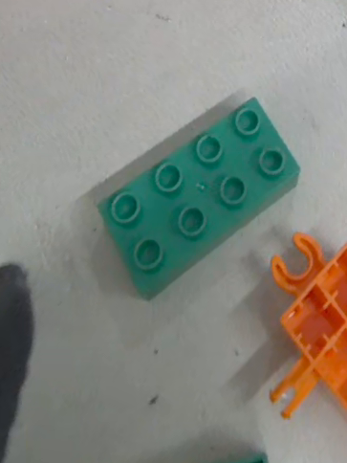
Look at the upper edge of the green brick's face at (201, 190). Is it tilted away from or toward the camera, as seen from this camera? Away
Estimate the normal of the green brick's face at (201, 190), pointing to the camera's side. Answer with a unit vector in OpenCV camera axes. x=-0.11, y=-0.19, z=-0.98
